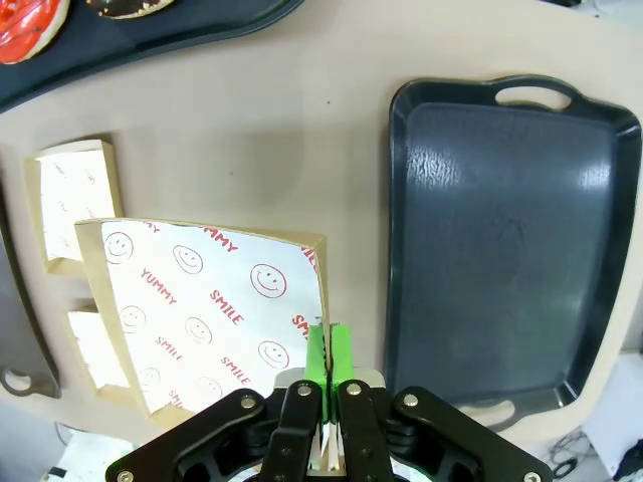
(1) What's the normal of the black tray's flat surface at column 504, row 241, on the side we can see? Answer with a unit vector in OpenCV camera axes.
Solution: (-0.04, 0.33, -0.94)
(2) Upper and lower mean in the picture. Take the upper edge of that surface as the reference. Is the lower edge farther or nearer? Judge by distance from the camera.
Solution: Farther.
